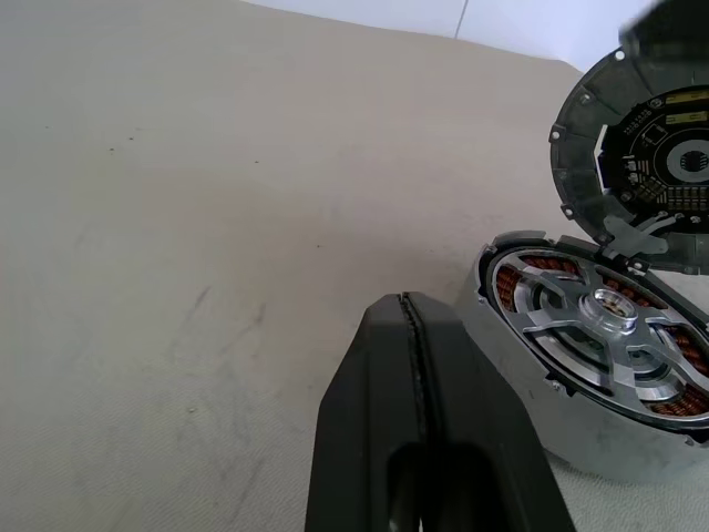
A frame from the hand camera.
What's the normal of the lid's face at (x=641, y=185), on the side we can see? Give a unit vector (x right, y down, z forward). (-0.62, 0.43, -0.65)
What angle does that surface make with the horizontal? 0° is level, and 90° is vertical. 86°.
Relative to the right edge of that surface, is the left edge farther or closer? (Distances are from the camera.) Farther.
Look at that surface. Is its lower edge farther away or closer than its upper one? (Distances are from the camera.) Farther away.
